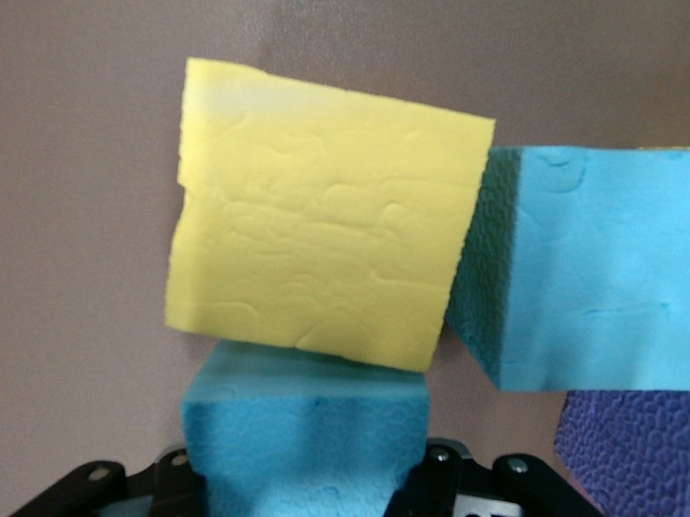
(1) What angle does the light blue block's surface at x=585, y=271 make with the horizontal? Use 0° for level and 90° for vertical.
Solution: 1°
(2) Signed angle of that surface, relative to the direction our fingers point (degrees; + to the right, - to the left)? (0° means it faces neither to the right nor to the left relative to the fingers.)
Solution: 1
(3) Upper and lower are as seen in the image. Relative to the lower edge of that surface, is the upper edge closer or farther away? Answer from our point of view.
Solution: closer
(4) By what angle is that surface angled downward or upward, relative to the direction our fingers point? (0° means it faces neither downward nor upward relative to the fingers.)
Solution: down by 8°
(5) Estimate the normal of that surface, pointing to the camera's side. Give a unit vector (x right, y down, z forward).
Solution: (0.02, 0.25, -0.97)
